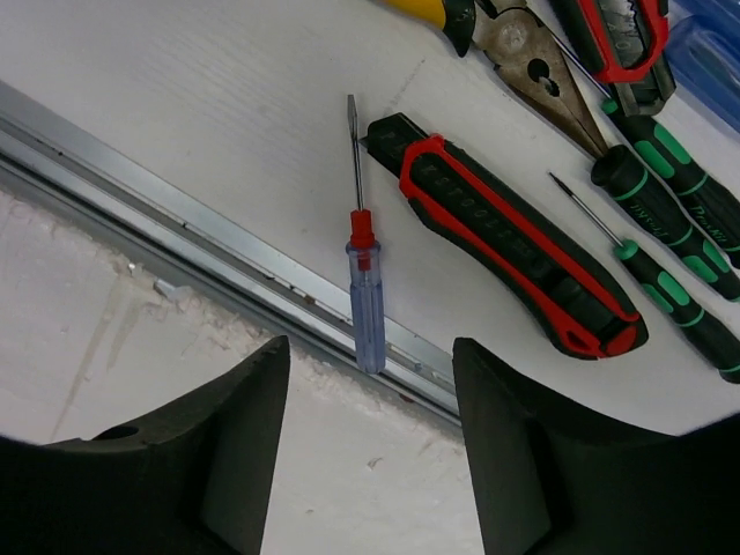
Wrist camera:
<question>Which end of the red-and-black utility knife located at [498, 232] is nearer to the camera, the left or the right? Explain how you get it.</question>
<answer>Ends: right [629, 356]; left [376, 117]
Axis, left to right (right, down, forward): (0.75, 0.61, 0.25)
Result: left</answer>
